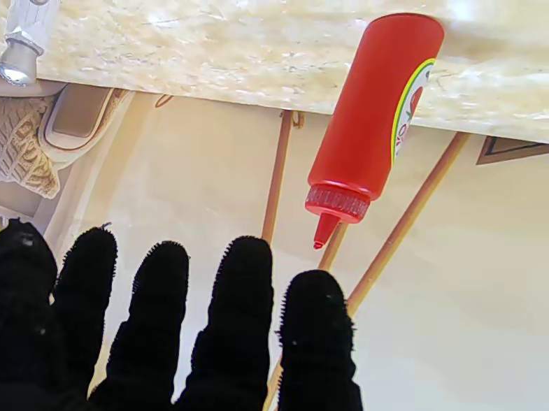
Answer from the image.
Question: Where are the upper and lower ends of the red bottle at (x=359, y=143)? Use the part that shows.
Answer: (x=415, y=14) and (x=313, y=247)

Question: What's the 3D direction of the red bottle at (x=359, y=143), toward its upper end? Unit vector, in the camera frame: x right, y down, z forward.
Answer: [0.34, -0.93, 0.12]

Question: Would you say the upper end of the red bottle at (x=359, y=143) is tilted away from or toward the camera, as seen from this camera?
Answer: Away

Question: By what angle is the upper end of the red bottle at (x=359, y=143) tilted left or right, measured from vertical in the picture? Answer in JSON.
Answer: {"direction": "right", "degrees": 24}

